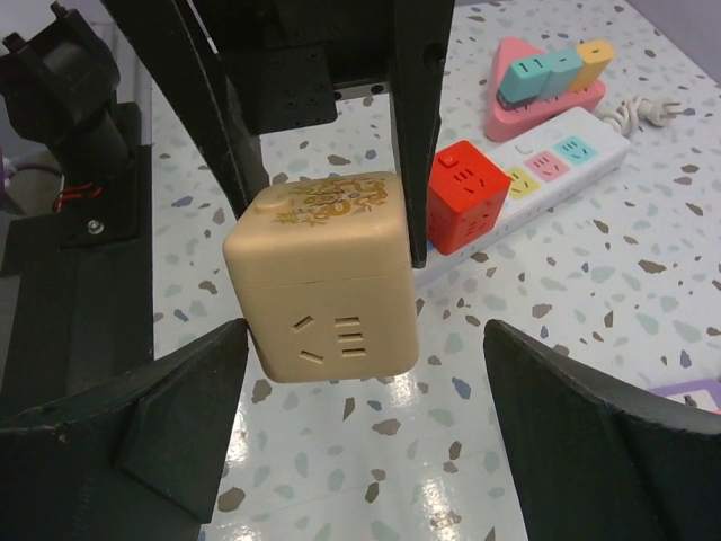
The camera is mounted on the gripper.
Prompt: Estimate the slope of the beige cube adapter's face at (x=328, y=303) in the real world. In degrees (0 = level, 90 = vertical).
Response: 63 degrees

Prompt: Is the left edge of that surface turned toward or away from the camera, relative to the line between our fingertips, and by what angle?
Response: 1 degree away from the camera

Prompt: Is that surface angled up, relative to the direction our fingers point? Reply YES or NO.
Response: YES

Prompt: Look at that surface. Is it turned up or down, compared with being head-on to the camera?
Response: down

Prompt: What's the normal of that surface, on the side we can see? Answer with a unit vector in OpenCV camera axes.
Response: [-0.04, 0.50, -0.87]

